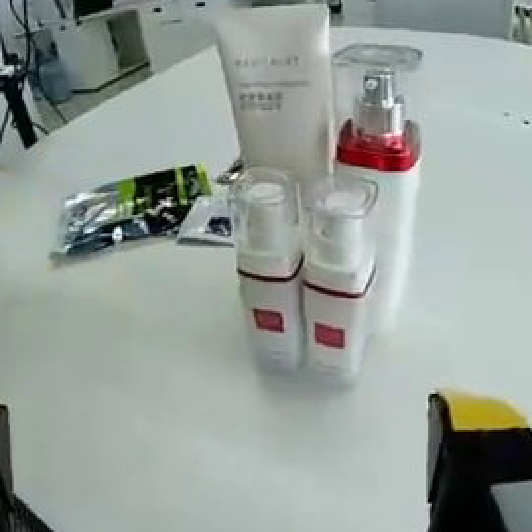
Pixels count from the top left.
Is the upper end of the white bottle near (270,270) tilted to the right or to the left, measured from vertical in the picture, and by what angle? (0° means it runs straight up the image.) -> 6 degrees left
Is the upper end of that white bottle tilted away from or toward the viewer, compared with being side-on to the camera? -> toward
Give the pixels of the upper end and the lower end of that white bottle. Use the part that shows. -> (259,167) and (279,372)
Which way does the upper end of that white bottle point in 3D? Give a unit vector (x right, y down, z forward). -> [-0.09, -0.80, -0.59]
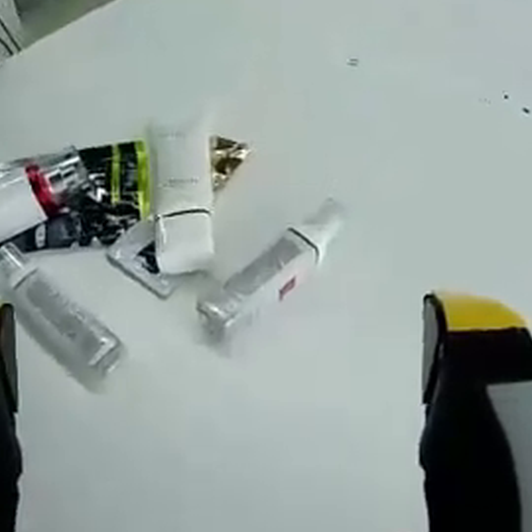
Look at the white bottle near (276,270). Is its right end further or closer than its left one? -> further
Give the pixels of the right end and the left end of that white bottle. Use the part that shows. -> (344,209) and (204,328)
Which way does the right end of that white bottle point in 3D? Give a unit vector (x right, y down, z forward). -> [0.70, -0.59, 0.42]
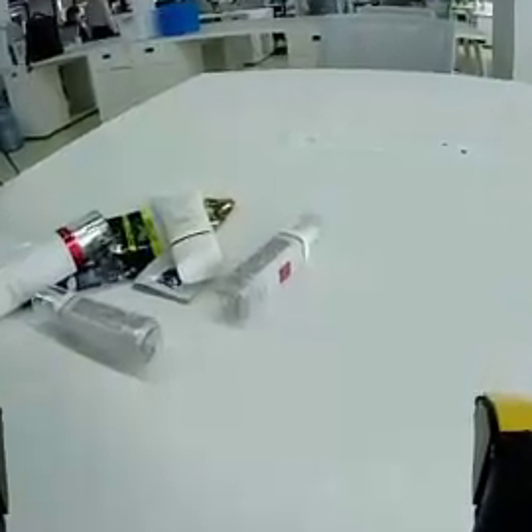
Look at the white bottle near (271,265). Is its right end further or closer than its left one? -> further
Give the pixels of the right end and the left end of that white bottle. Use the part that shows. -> (319,219) and (222,310)
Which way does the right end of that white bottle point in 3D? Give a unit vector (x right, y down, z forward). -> [0.58, -0.54, 0.60]
